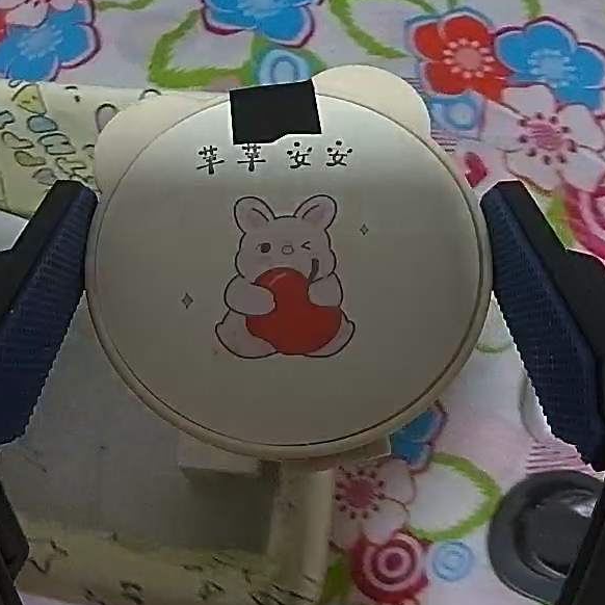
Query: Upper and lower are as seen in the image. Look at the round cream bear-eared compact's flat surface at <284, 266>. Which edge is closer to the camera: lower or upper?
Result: The lower edge.
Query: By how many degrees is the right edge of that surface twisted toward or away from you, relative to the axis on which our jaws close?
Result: Toward me by 3°.
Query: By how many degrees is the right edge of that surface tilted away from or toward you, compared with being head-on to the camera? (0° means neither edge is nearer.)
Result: Toward me by 3°.
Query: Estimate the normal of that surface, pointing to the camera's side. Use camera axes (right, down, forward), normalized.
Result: (-0.03, -0.24, -0.97)
